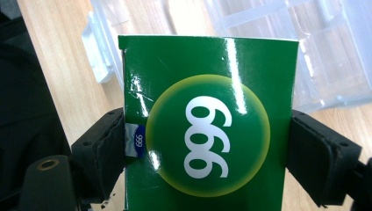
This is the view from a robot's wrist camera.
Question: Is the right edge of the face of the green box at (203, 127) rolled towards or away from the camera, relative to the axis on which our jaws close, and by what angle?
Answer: Towards by 1 degree.

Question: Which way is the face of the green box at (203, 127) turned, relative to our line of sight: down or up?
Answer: Down.

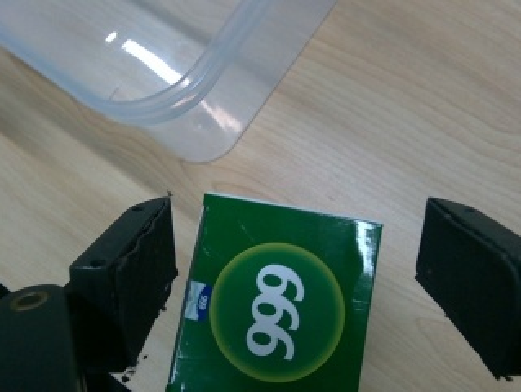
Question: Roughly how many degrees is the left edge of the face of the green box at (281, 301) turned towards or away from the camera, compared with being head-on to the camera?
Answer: Away by 2 degrees.

